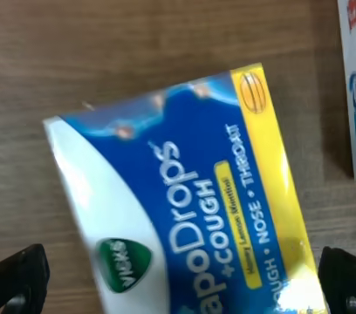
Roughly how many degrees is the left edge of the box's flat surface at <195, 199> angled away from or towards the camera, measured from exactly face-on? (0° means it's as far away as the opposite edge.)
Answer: Towards by 3°.
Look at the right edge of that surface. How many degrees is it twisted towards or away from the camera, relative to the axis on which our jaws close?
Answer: Away by 3°.
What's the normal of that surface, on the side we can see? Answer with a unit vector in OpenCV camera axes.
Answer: [0.00, 0.00, -1.00]
